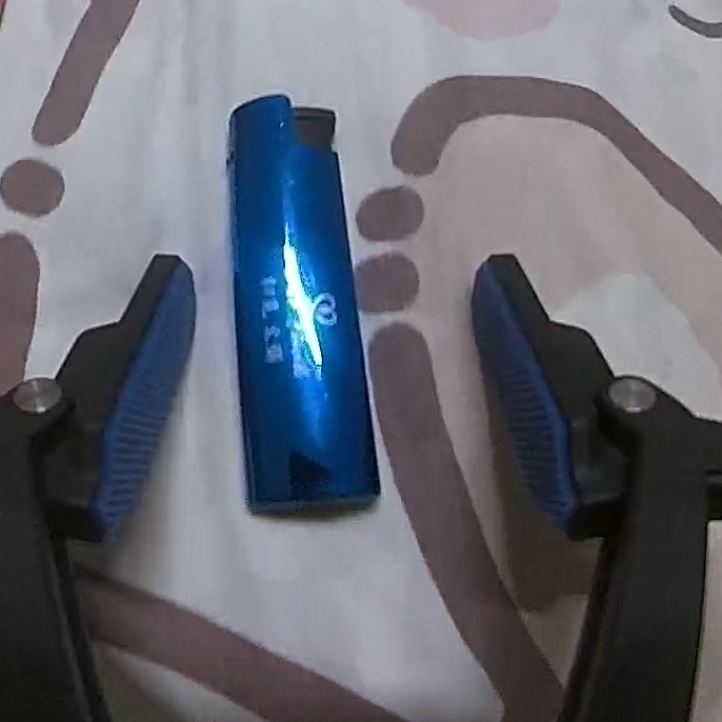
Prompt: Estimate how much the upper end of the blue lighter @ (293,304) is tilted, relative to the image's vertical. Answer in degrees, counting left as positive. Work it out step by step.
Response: Ends: upper (273,96); lower (316,509)
Result: 6

